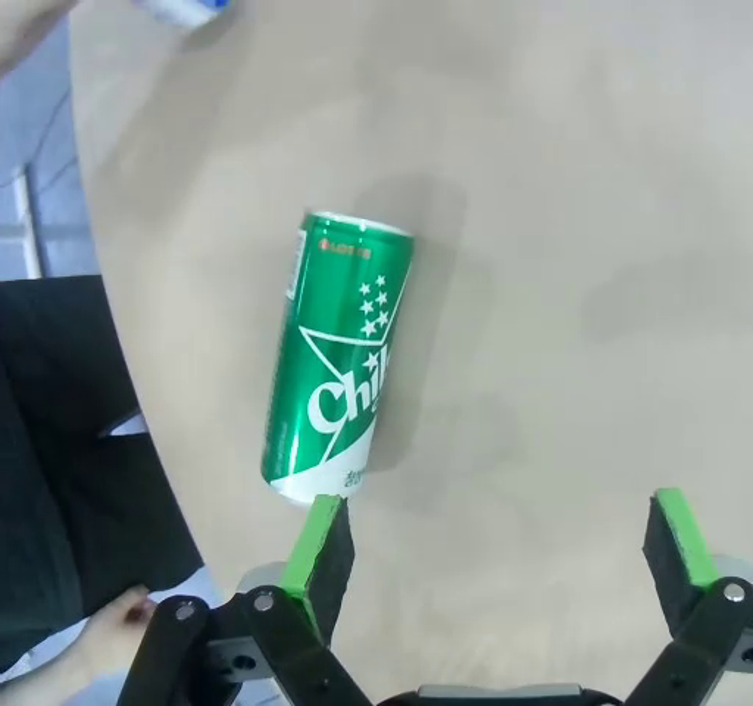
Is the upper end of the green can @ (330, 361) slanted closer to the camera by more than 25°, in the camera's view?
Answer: Nope.
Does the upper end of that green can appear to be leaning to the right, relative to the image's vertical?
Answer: Yep.
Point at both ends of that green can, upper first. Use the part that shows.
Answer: (362, 219) and (304, 504)
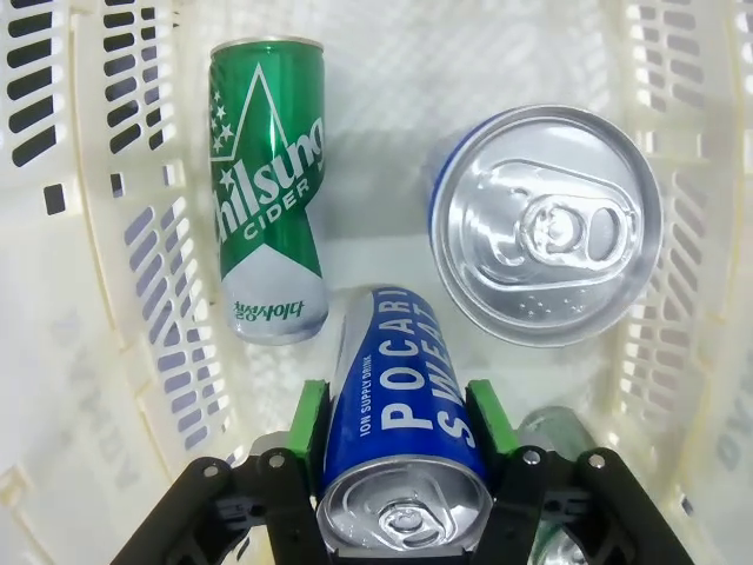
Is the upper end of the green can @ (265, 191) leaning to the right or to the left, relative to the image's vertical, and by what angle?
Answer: To the left by 1°.
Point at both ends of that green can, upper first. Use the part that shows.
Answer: (267, 37) and (274, 344)
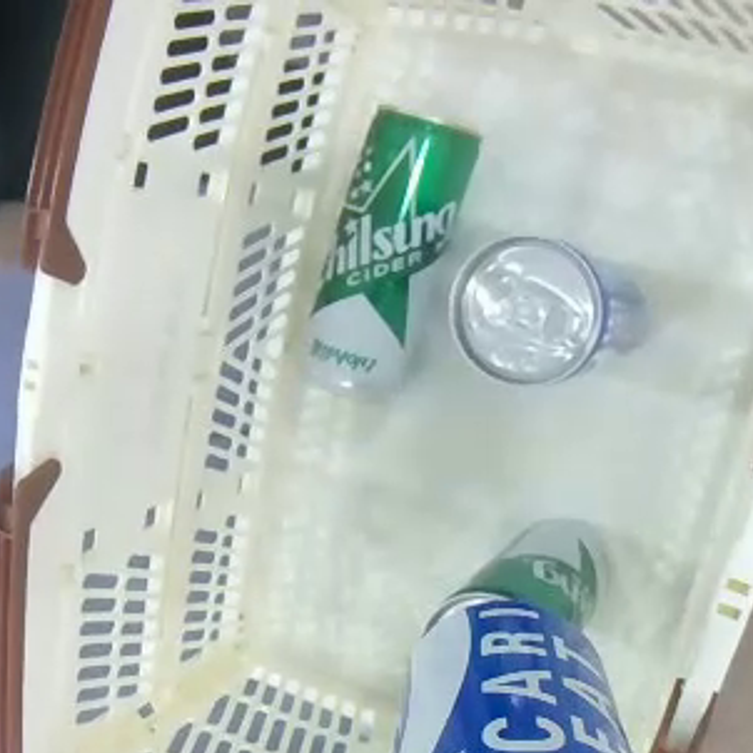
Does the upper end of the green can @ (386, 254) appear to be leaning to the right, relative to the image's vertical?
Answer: Yep.
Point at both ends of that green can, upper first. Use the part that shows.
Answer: (434, 120) and (341, 389)
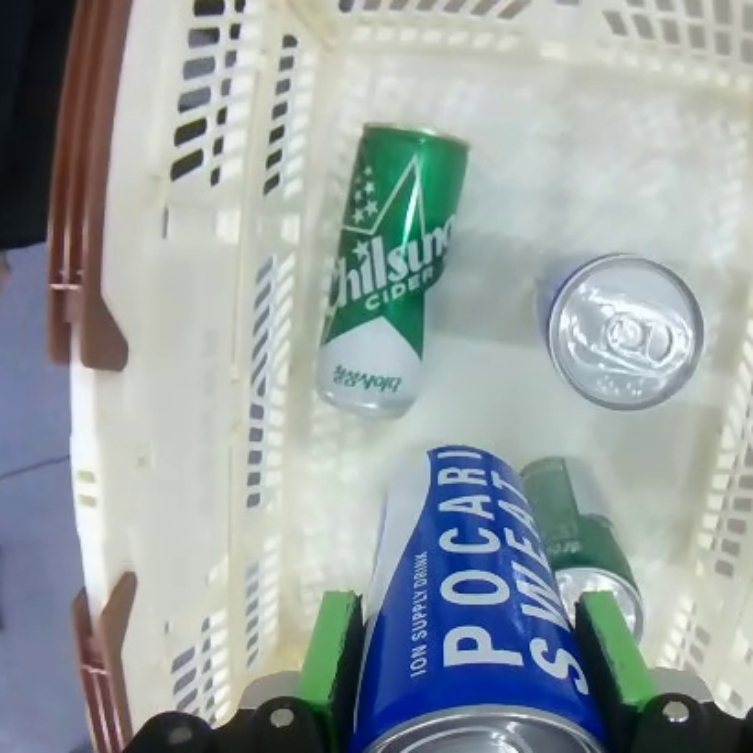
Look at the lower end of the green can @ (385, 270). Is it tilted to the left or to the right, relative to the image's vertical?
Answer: To the left.
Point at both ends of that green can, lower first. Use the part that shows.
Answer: (360, 413) and (412, 127)
